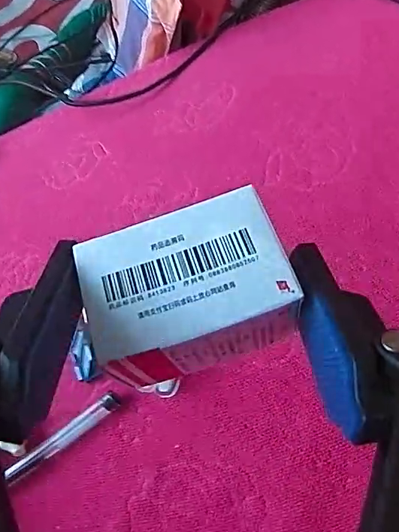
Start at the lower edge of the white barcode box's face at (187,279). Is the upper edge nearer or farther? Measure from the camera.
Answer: farther
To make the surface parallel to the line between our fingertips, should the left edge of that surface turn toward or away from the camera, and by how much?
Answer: turn it 9° toward the camera
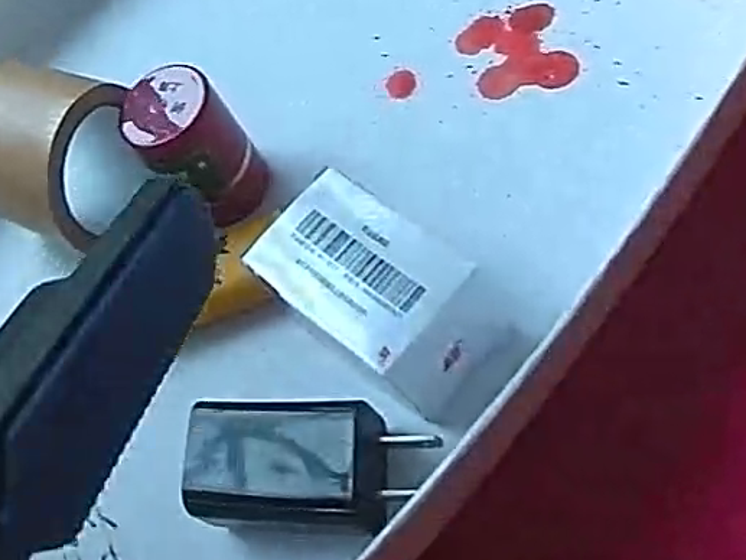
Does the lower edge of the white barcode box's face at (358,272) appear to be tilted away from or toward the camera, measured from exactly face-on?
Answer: toward the camera
